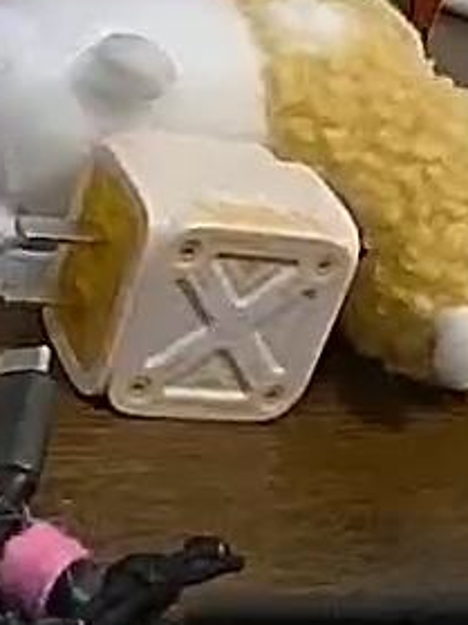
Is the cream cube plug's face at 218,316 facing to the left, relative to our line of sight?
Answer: No
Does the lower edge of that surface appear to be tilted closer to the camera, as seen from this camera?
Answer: No
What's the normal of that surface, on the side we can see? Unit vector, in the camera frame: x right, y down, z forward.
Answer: [0.40, 0.54, -0.74]
